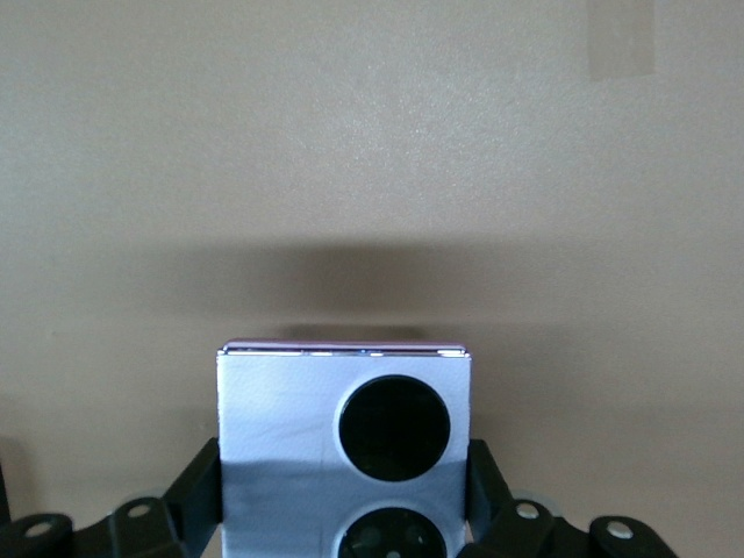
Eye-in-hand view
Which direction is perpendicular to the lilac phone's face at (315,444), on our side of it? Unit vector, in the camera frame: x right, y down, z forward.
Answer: [-0.04, 0.07, -1.00]
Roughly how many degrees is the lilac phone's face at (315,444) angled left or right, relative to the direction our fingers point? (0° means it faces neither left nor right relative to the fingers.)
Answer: 2° left.
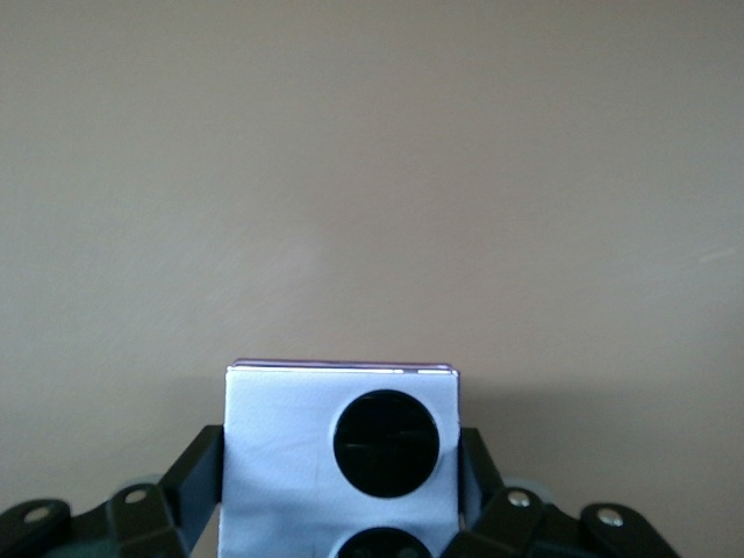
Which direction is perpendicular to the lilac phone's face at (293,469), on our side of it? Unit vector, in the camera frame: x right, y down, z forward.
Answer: [-0.02, -0.14, -0.99]
